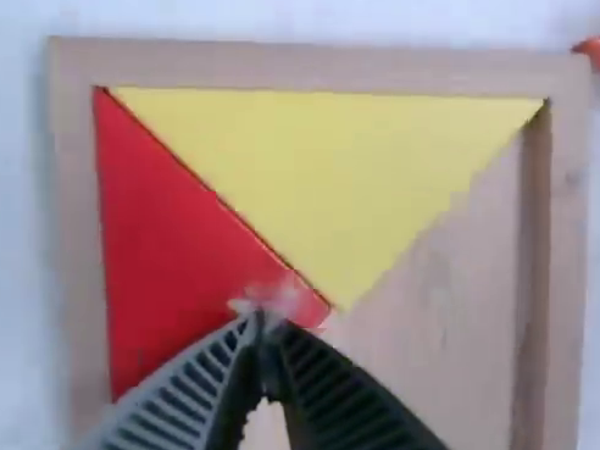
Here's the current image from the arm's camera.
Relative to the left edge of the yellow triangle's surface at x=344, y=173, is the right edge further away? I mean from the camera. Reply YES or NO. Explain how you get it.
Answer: Normal (right, down, forward): x=0.13, y=0.14, z=-0.98
Result: YES
